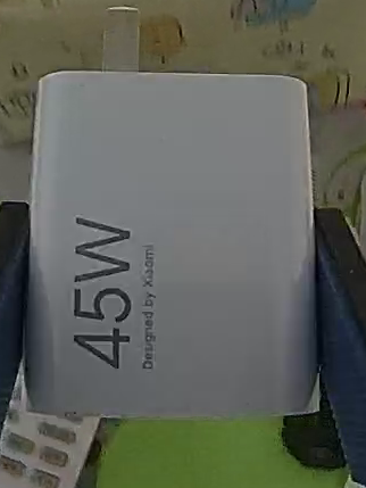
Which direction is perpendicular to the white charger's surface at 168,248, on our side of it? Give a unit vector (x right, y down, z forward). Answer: [0.04, -0.12, -0.99]
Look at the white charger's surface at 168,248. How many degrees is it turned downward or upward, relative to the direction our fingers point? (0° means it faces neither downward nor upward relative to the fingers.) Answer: up by 39°
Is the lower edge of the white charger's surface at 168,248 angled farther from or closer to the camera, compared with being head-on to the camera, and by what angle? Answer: closer by 6°
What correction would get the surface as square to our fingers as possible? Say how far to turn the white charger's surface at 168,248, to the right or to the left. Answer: 0°
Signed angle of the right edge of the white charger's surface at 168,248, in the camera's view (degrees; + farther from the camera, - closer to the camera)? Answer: 1
